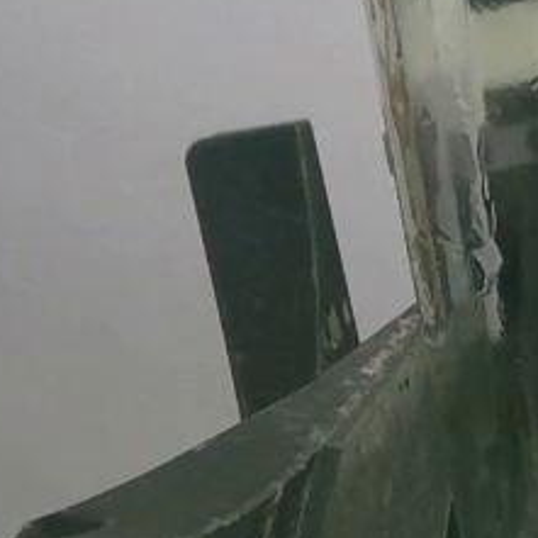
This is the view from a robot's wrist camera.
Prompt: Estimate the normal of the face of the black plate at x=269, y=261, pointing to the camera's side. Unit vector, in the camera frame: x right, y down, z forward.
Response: (-0.34, -0.13, -0.93)

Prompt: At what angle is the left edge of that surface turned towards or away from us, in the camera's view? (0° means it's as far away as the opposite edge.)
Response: away by 20 deg

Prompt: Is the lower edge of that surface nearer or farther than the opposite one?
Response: nearer

